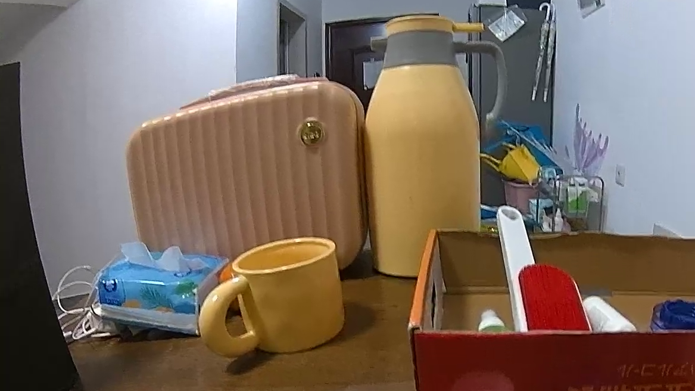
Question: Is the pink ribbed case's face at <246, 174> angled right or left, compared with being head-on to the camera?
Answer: left

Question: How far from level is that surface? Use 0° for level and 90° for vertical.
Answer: 89 deg

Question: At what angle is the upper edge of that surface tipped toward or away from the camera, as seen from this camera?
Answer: toward the camera by 6 deg

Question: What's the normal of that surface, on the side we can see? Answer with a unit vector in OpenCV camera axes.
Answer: (-0.13, 0.15, -0.98)

